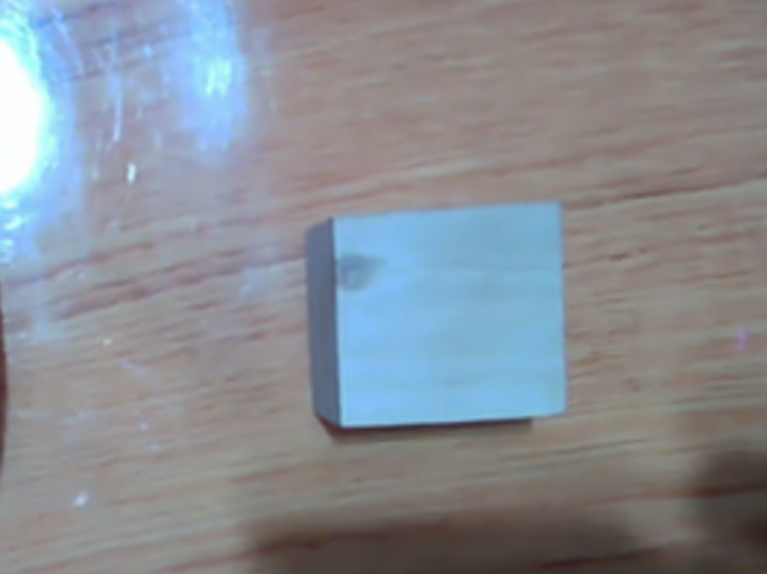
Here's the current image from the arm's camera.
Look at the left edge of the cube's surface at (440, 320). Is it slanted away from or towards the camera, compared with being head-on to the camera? towards the camera
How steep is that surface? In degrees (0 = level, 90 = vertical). 1°
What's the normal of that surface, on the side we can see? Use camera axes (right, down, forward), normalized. [0.20, -0.02, -0.98]
